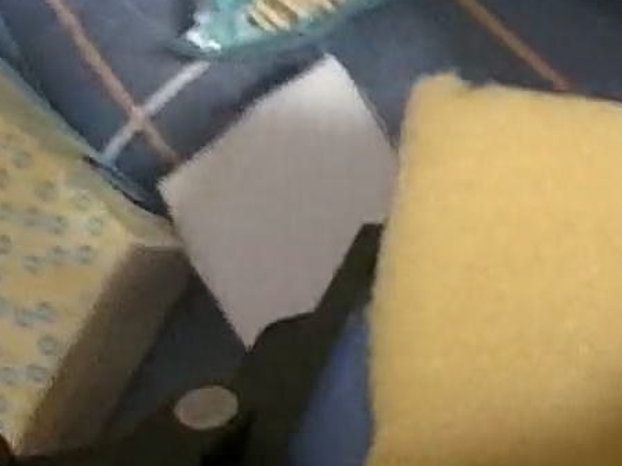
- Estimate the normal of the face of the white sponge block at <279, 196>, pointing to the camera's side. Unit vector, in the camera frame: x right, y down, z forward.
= x=-0.25, y=-0.05, z=-0.97
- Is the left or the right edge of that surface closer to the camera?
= Right
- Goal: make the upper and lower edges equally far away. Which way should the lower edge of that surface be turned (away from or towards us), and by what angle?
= Turn it 6° away from us
